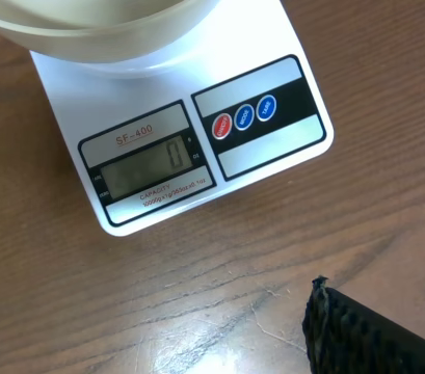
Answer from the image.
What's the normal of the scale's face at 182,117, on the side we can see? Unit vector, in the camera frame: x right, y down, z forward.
(0.19, 0.02, -0.98)
